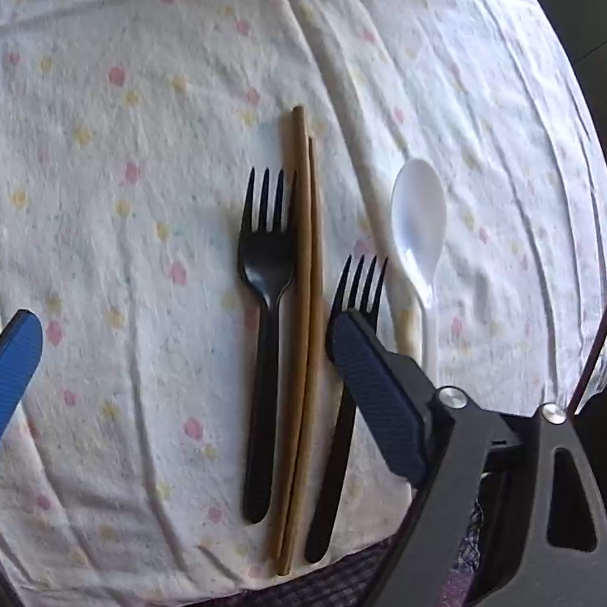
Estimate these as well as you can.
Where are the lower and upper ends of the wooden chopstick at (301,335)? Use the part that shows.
(273,558) and (300,106)

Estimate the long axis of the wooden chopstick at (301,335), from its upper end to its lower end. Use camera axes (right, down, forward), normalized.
(-0.03, 1.00, 0.05)

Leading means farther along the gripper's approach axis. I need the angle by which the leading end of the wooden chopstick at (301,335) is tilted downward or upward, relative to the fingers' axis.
64 degrees up

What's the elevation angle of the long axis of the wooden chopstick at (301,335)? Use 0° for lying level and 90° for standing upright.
0 degrees

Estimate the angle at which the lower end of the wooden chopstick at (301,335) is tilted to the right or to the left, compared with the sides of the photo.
3 degrees left

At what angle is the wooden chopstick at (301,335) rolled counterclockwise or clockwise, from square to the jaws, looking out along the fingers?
3 degrees CW

